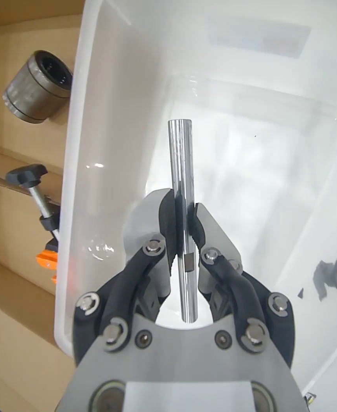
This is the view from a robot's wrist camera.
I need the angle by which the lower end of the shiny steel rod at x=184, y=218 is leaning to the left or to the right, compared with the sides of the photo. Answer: 3° to the right
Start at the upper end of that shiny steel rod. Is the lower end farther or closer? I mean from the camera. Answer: Farther
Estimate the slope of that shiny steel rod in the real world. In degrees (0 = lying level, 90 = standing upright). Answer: 0°
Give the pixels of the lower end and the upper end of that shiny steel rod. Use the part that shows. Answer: x=189, y=322 and x=179, y=119
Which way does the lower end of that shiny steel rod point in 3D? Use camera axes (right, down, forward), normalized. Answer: x=0.06, y=0.98, z=0.18
